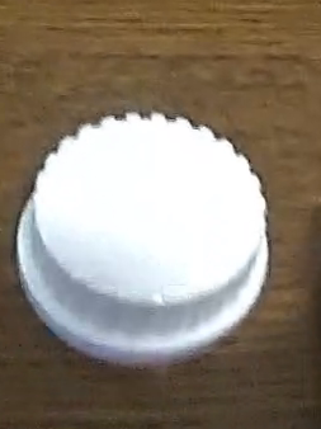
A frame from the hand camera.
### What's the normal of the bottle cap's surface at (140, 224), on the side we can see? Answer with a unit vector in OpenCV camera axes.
x=0.09, y=-0.55, z=-0.83

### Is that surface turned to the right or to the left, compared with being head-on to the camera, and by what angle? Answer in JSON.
{"direction": "right", "degrees": 5}

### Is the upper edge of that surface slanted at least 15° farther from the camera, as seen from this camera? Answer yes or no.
yes

